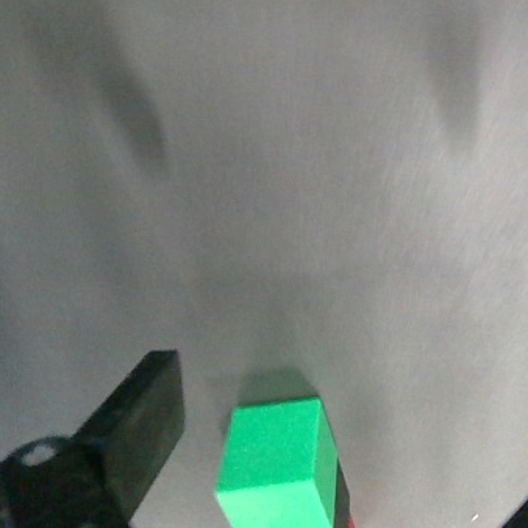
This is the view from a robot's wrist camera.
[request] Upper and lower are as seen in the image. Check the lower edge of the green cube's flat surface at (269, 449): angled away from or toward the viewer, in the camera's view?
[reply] Toward the viewer.
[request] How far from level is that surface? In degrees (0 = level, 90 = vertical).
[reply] 83°.
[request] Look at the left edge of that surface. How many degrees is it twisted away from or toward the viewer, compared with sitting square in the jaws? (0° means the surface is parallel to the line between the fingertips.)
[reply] Away from the viewer by 5°.
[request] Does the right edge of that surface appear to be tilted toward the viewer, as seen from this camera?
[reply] Yes.
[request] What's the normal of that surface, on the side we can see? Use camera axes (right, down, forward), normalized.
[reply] [-0.20, -0.85, -0.50]
